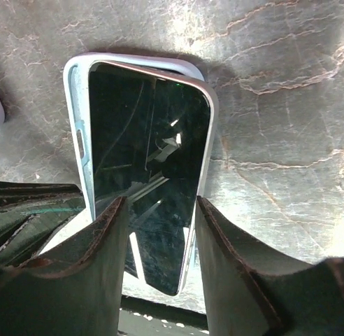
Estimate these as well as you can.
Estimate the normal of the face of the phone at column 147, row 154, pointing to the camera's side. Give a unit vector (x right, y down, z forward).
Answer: (-0.34, 0.44, -0.83)
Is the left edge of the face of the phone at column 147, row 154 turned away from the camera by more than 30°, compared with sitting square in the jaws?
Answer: no
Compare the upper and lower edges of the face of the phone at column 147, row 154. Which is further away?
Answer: lower
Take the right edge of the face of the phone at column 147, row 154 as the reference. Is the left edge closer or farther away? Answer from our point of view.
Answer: farther away
